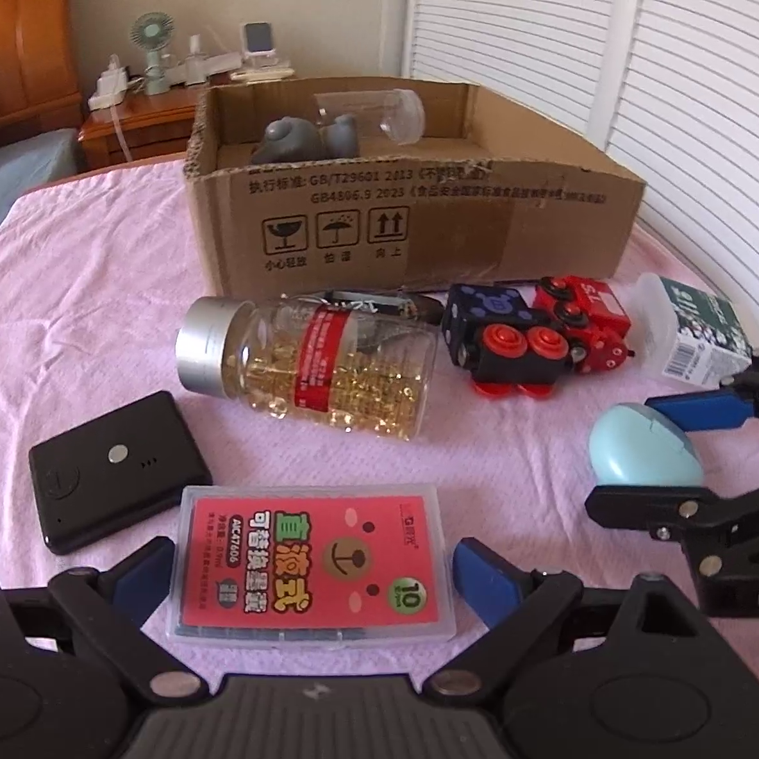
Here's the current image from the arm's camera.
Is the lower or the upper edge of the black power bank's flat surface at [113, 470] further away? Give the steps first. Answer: Normal (right, down, forward): [0.11, -0.69, -0.72]
Result: The upper edge
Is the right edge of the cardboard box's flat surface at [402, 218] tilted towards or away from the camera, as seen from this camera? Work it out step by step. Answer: Normal (right, down, forward): [0.28, 0.71, -0.65]
Result: Away from the camera
